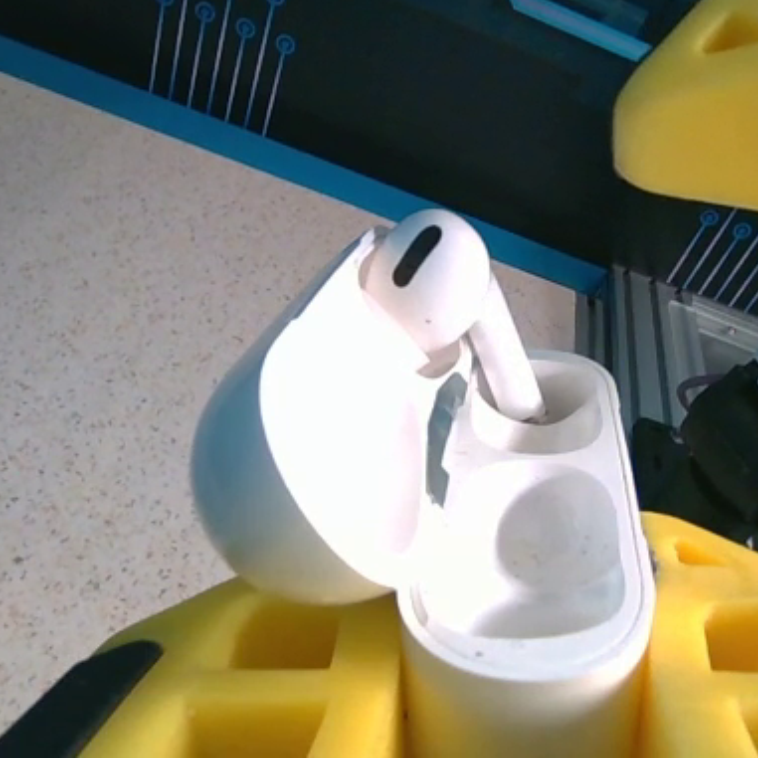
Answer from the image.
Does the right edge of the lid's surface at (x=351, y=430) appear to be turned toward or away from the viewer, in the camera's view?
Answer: Away
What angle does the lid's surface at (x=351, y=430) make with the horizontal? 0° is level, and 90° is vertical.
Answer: 34°
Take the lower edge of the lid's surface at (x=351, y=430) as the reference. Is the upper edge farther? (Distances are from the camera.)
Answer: Yes
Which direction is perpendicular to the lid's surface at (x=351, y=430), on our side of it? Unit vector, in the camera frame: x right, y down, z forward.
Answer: x=0.73, y=-0.31, z=-0.61
